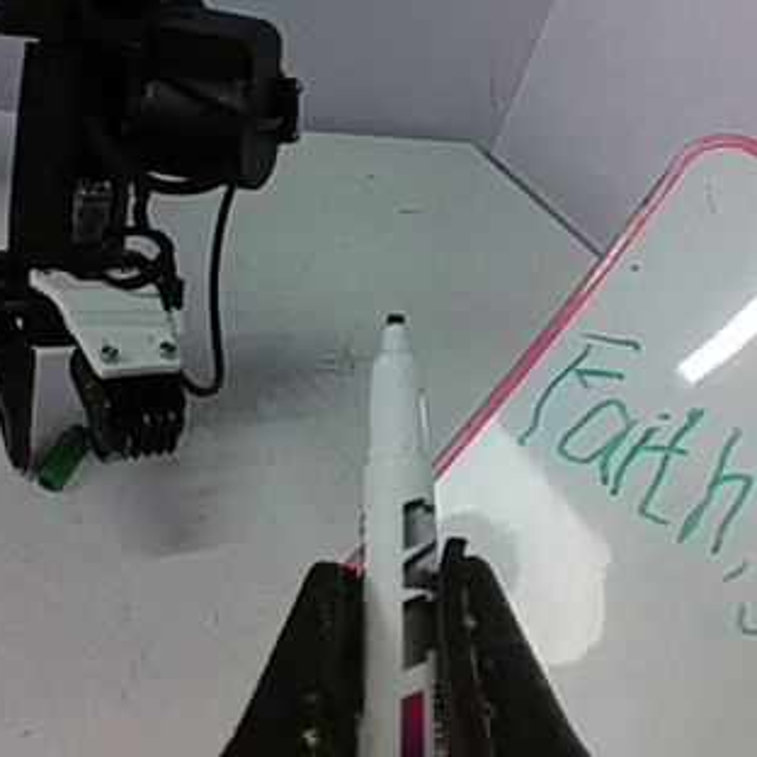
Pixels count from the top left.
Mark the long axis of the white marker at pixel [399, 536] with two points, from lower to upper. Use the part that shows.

[398, 756] and [399, 316]

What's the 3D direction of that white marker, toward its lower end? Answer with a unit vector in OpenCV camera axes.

x=-0.02, y=0.65, z=-0.76

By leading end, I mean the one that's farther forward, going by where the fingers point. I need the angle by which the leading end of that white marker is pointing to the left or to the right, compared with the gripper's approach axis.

0°.

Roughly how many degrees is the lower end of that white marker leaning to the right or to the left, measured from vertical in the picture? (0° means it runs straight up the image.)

0°.

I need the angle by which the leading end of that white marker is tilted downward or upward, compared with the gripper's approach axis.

Upward by 1°.

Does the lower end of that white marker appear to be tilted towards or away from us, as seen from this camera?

Towards us.

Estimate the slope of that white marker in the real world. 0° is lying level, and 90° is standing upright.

2°.

